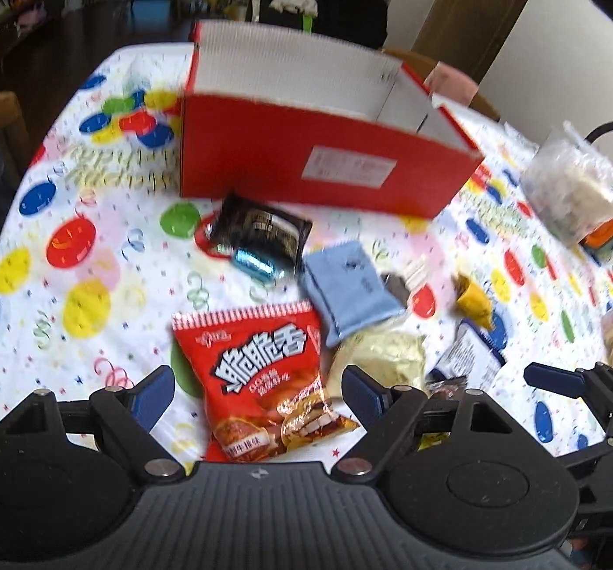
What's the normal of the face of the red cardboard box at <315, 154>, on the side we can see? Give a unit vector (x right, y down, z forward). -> [0.15, 0.90, -0.42]
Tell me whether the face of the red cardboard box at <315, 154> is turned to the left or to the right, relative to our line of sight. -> to the right
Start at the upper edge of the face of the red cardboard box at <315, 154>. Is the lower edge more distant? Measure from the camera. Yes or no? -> yes
